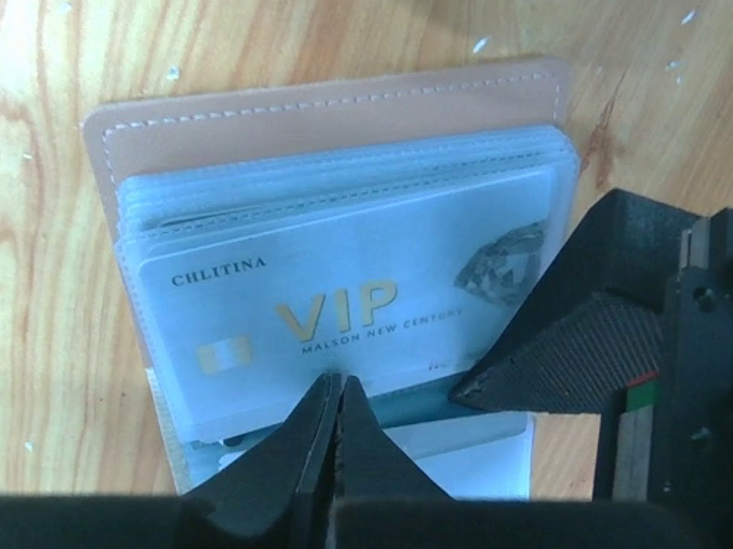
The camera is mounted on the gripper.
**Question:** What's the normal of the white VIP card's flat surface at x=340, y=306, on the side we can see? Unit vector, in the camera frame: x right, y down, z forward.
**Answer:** (0.29, 0.52, -0.80)

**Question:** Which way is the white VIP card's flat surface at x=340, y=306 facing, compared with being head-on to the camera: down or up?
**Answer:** Down

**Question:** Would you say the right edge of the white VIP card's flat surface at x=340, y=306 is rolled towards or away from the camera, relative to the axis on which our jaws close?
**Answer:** Away from the camera

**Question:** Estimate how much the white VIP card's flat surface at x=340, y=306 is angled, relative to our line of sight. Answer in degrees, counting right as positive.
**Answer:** 19

